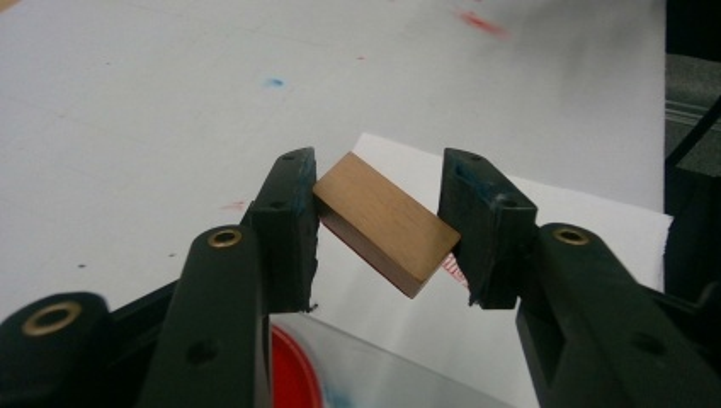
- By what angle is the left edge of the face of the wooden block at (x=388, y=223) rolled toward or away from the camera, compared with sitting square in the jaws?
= toward the camera by 5 degrees
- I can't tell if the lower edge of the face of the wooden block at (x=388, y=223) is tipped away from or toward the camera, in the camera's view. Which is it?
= toward the camera
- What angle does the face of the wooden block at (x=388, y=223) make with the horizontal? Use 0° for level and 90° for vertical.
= 10 degrees
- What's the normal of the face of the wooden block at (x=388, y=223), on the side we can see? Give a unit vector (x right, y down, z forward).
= (0.08, -0.46, -0.89)
